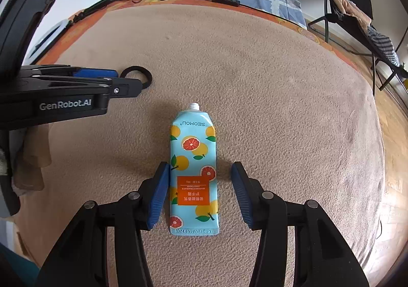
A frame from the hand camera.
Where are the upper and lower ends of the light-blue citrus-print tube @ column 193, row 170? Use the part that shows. column 190, row 103 and column 197, row 236
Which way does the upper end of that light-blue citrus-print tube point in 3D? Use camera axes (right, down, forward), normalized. x=-0.05, y=-0.99, z=0.15
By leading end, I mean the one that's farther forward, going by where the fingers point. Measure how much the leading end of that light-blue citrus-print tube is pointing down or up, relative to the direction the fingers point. 60 degrees up
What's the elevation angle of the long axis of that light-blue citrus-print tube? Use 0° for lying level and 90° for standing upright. 10 degrees
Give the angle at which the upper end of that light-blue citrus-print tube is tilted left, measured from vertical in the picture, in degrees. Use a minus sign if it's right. 3
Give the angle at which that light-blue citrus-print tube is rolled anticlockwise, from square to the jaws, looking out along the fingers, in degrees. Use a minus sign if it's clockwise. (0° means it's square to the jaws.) 3
